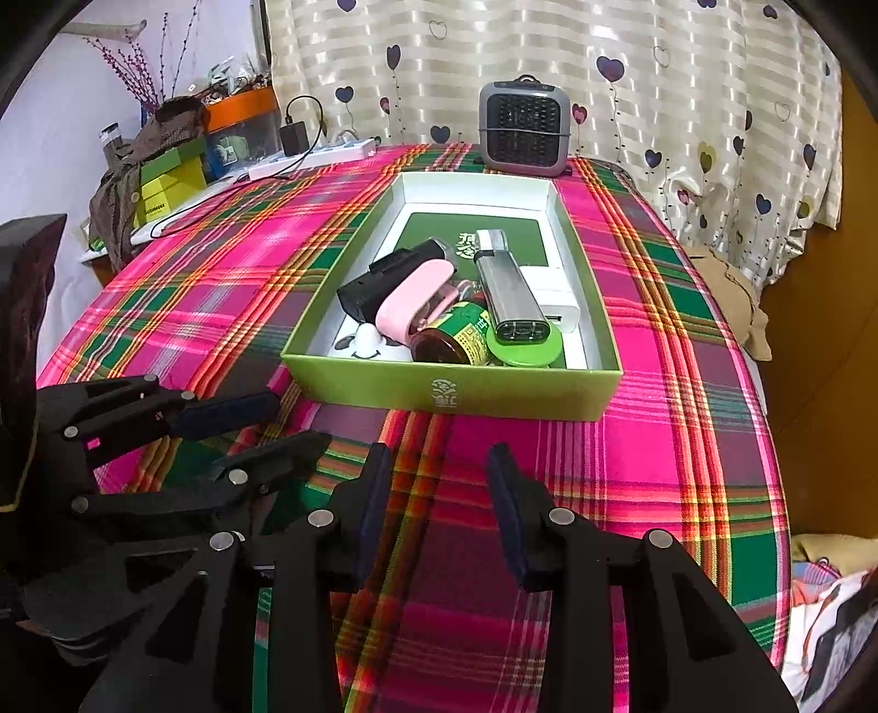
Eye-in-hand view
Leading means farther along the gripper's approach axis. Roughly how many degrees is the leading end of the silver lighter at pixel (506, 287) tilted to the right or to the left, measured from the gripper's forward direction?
Right by 2 degrees.
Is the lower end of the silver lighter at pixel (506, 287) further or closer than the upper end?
Closer.
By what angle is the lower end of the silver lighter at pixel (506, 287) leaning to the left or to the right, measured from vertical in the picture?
Right by 18 degrees.
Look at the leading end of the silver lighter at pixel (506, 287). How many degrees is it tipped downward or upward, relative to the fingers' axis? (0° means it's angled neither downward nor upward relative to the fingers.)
Up by 25 degrees.
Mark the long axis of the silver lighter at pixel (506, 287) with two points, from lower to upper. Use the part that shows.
(525, 348) and (485, 228)
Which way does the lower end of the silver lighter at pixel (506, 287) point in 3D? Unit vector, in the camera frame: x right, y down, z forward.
[-0.02, 0.61, -0.79]
